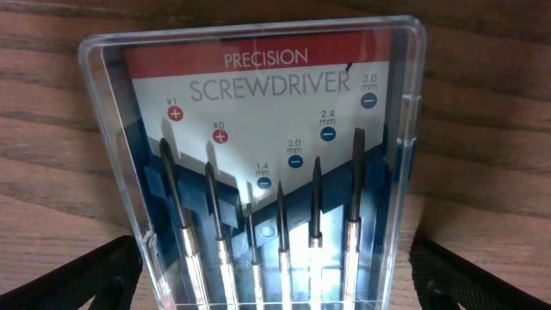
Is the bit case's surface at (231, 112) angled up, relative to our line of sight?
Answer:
no
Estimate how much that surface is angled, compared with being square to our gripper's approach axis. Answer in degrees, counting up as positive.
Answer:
7
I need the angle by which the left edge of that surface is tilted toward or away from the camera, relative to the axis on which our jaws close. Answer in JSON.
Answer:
{"direction": "away", "degrees": 2}
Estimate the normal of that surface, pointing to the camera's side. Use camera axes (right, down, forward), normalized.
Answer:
(-0.04, 0.33, -0.94)
